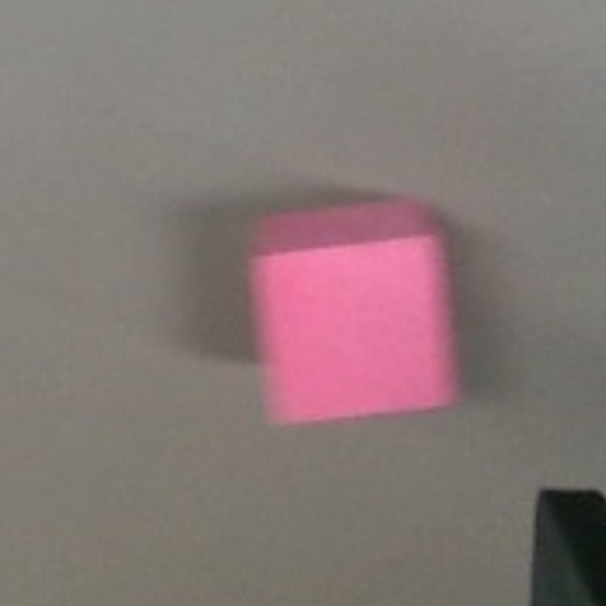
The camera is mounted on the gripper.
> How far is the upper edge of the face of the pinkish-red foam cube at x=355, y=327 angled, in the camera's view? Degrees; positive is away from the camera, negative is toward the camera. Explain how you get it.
Normal (right, down, forward): (-0.03, 0.26, -0.97)
Result: -16
